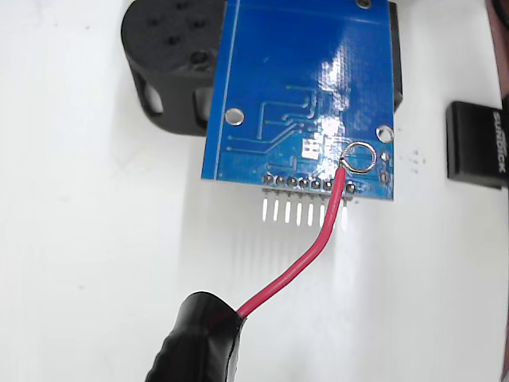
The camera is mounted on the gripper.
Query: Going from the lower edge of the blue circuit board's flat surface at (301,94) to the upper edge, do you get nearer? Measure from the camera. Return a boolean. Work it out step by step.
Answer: Normal (right, down, forward): x=0.05, y=-0.33, z=-0.94
Result: false
